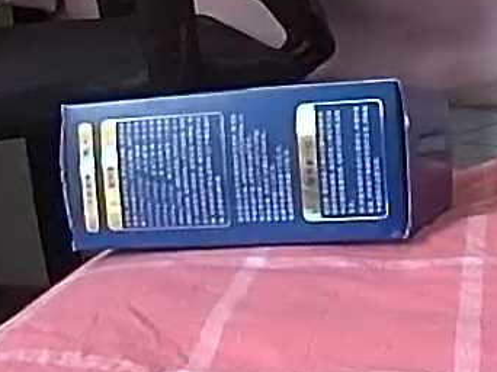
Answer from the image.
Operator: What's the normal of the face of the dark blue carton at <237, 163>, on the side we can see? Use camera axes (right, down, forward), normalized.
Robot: (-0.34, 0.11, -0.93)
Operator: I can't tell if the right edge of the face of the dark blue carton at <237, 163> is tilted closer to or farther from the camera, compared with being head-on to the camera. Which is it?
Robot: Closer to the camera
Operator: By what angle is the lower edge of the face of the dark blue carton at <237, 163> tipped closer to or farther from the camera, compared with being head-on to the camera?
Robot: Farther from the camera by 5°
